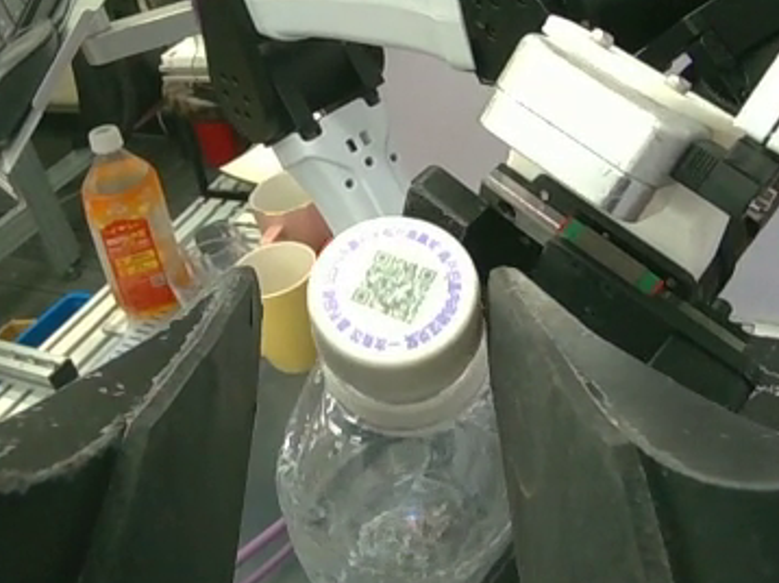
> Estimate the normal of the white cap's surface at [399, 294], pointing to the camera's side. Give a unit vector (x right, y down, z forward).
x=-0.10, y=-0.43, z=-0.90
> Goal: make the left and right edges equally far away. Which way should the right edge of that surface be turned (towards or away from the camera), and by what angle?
Turn it away from the camera by 6°
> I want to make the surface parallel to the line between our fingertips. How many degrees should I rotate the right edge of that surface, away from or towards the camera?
Turn it away from the camera by 6°
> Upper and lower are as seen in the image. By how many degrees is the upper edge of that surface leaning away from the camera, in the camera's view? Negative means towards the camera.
25
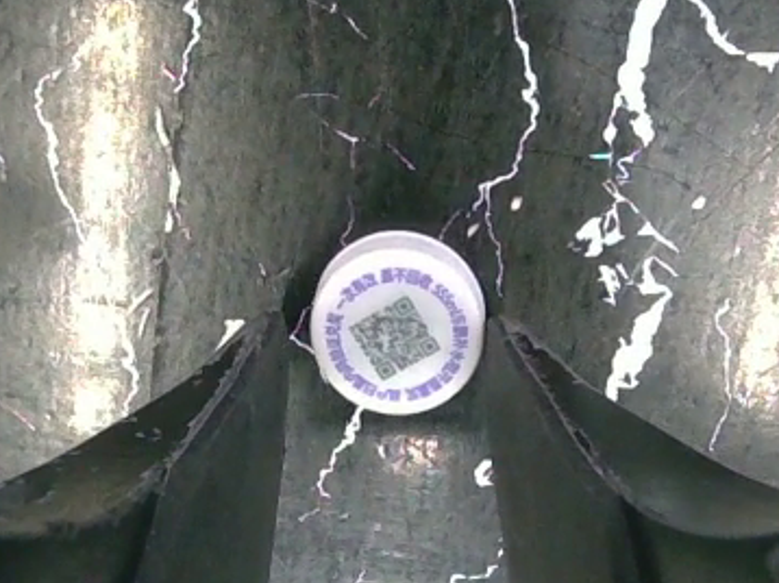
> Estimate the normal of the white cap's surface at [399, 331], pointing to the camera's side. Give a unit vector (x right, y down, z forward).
x=0.04, y=0.33, z=-0.94
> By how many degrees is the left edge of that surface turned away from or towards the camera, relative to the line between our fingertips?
Towards the camera by 2°
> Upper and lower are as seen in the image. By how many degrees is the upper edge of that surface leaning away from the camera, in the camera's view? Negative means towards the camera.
-22
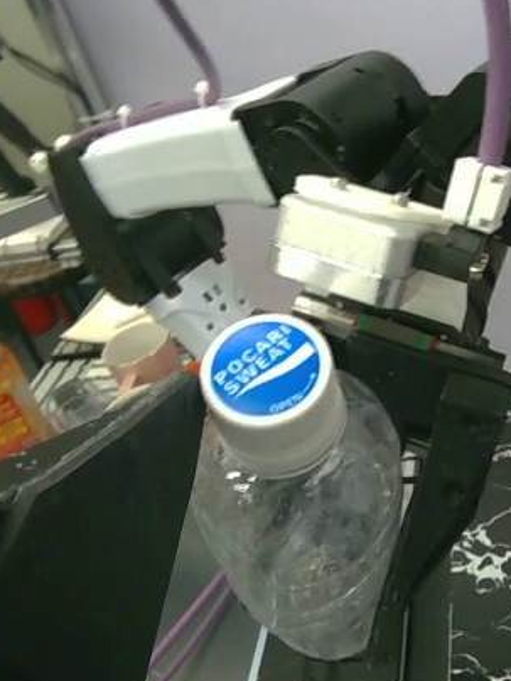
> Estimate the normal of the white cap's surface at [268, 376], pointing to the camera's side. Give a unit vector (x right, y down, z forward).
x=-0.14, y=-0.51, z=-0.85
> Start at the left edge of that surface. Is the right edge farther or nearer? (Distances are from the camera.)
Nearer
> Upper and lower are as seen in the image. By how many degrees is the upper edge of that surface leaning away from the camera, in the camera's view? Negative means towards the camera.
28
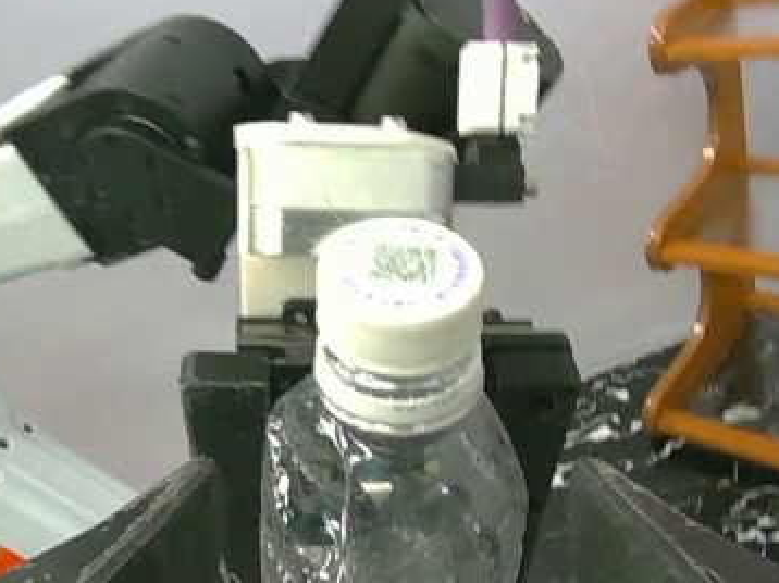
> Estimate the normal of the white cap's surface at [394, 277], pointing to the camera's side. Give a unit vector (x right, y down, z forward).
x=-0.01, y=-0.77, z=-0.64
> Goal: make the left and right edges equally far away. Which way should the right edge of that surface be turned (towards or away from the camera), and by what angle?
0°
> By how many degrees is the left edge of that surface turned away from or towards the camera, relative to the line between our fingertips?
0°
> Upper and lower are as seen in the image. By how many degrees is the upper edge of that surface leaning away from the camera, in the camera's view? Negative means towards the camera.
51
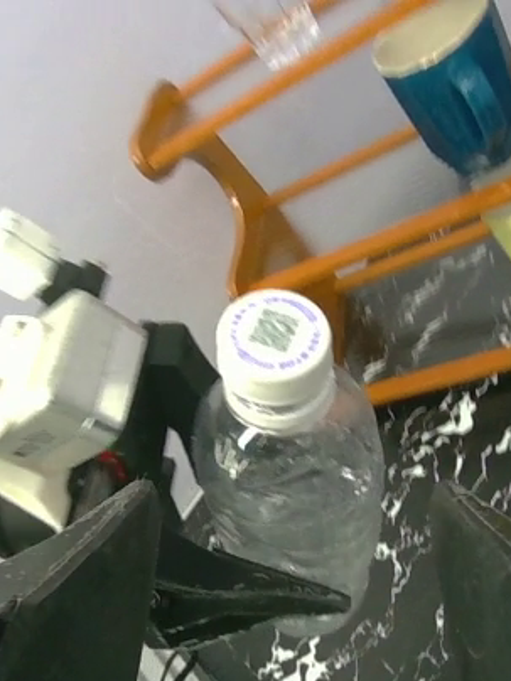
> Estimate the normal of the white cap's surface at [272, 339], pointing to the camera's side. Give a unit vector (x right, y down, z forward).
x=0.04, y=-0.48, z=-0.87
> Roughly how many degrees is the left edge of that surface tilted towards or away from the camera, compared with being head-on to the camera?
Towards the camera by 4°
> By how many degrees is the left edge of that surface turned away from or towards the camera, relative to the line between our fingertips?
Towards the camera by 6°
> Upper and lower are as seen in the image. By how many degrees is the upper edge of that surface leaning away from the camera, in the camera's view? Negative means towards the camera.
29
